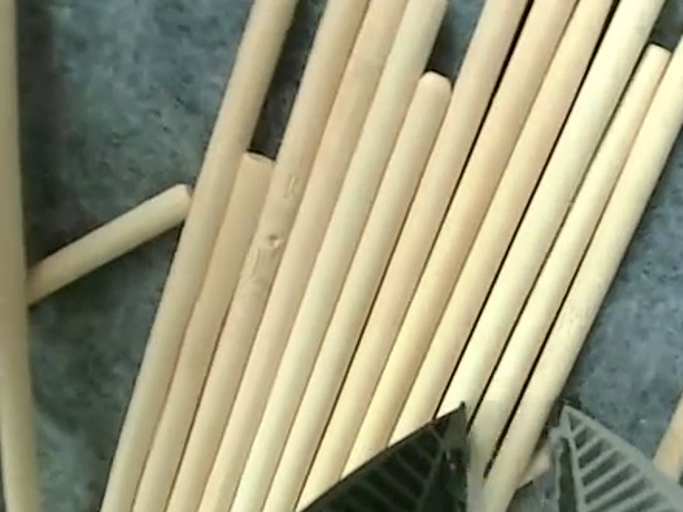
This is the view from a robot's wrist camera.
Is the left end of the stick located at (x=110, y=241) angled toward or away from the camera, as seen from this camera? away
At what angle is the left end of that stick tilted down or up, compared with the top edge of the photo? 29° down
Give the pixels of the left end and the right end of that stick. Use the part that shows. (x=20, y=290) and (x=193, y=195)
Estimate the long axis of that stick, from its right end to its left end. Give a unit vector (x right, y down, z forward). (-0.83, 0.43, 0.34)
